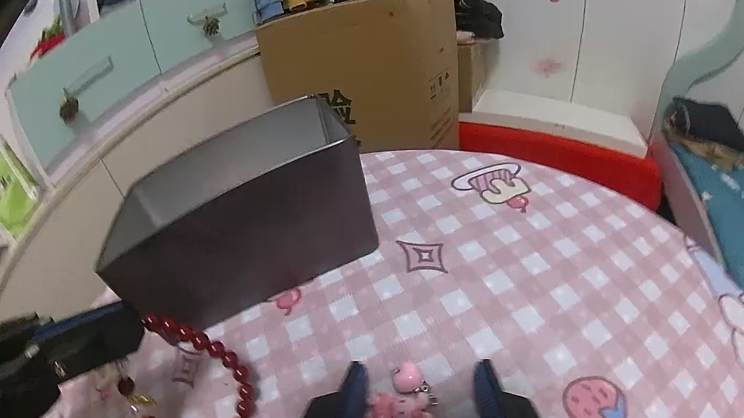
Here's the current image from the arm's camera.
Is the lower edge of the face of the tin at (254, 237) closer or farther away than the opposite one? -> Farther away
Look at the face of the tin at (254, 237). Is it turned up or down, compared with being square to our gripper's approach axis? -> Down
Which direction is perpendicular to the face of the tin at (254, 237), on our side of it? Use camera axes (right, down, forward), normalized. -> [0.35, 0.52, -0.78]
